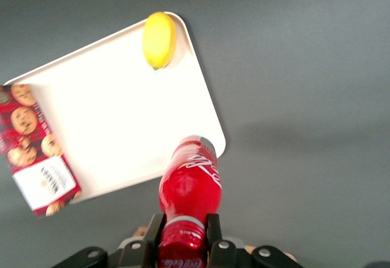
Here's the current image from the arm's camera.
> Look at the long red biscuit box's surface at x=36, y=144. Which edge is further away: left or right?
the right edge
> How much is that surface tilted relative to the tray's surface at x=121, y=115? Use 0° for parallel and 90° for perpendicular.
81 degrees
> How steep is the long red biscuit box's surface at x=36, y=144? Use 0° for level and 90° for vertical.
81 degrees
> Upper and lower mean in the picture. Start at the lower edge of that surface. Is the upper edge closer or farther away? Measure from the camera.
farther away
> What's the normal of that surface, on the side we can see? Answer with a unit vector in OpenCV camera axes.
x=0.90, y=-0.27, z=-0.34
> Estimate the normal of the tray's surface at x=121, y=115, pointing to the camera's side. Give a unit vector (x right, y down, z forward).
x=-0.12, y=0.23, z=-0.97
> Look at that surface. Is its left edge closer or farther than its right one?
farther
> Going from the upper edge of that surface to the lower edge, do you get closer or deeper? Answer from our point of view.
deeper
